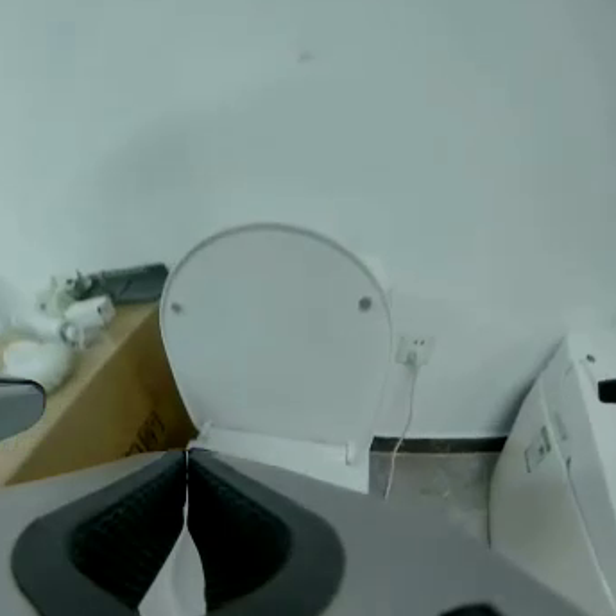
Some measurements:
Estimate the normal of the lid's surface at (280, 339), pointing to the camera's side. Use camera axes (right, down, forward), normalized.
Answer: x=-0.02, y=0.45, z=-0.89
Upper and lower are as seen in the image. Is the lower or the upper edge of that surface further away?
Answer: Lower
